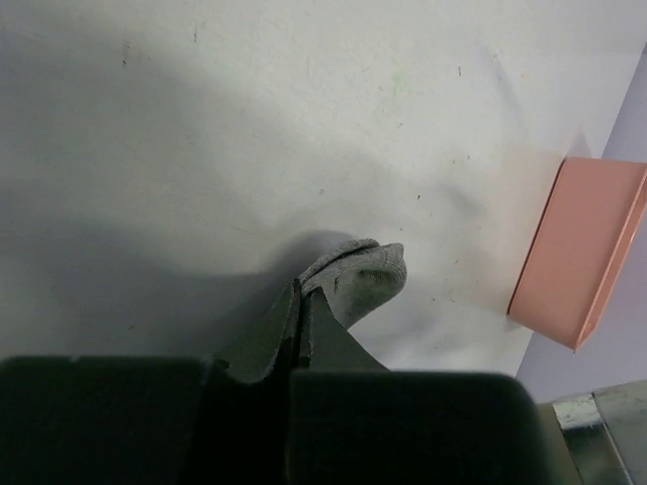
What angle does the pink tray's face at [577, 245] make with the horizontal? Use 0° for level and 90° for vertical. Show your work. Normal (right, down, forward): [-0.68, -0.12, -0.72]
Up: [0.73, 0.30, -0.62]
Result: 85 degrees
